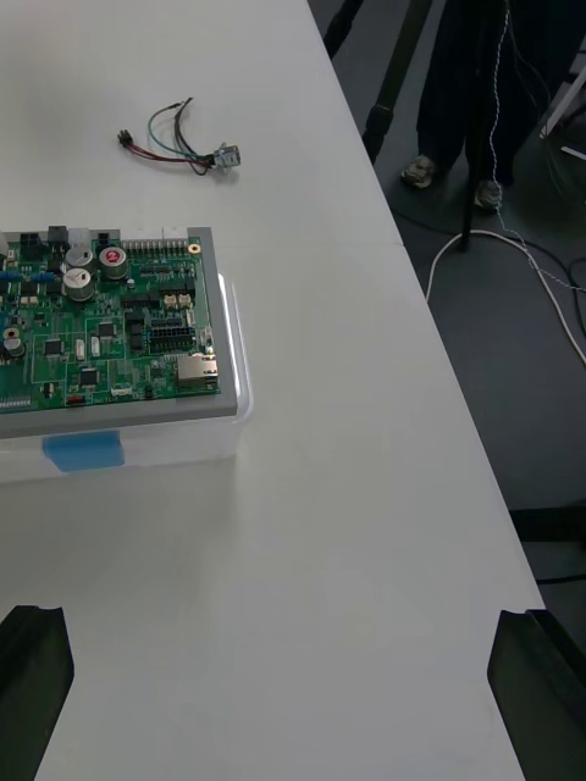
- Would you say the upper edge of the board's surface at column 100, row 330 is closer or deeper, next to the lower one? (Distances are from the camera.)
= Deeper.
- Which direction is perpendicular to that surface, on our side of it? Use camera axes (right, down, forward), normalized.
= [0.15, -0.45, -0.88]
